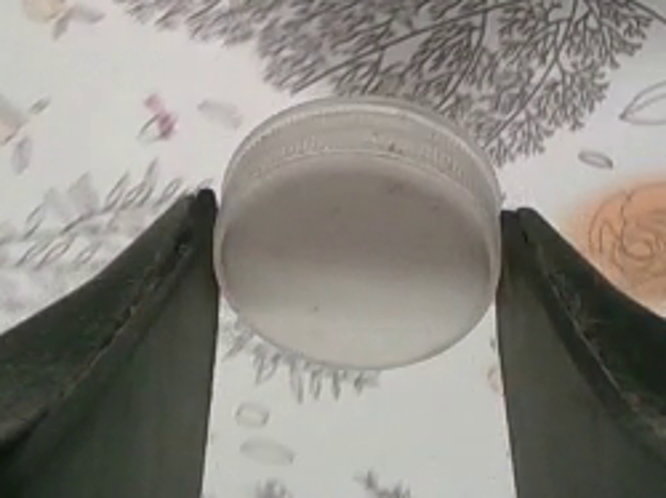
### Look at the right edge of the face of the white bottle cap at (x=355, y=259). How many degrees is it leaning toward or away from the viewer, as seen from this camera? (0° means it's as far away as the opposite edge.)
2 deg toward

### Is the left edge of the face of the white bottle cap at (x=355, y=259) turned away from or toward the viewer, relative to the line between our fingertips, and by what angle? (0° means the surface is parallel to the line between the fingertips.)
1 deg away

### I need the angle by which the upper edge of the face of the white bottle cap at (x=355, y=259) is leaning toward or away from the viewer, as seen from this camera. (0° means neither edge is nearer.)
37 deg toward

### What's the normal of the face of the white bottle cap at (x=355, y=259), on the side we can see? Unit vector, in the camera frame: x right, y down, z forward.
x=-0.05, y=0.60, z=-0.80

